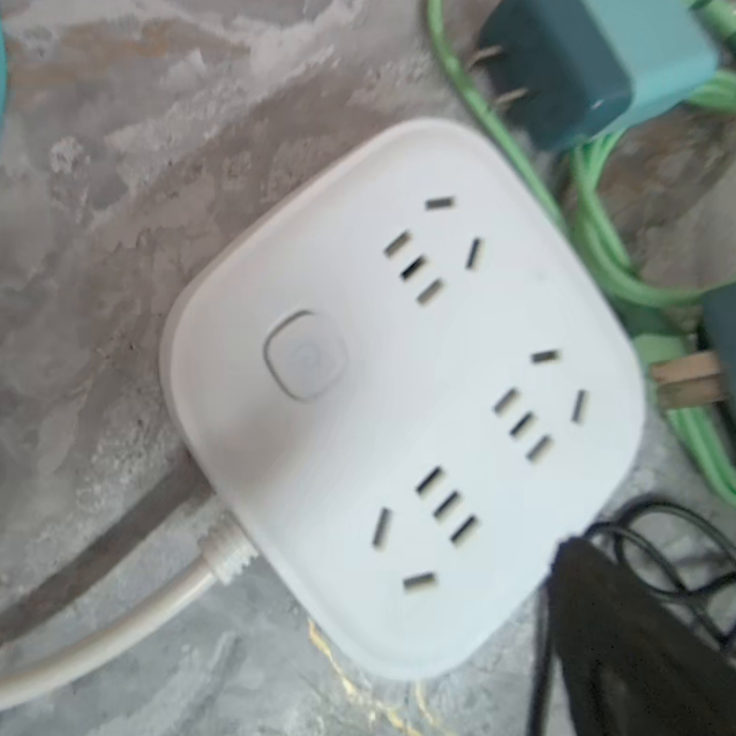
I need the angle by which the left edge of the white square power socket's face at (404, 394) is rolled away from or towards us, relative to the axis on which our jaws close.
towards us by 11 degrees
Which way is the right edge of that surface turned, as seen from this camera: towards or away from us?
away from us
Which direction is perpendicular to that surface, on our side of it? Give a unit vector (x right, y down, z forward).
[0.39, 0.08, -0.92]
